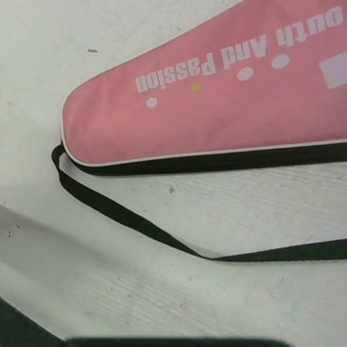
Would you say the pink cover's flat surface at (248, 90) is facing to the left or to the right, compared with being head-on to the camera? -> Left
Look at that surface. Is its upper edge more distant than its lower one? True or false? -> True
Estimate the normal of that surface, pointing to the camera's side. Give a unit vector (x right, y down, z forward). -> [-0.29, -0.15, -0.94]
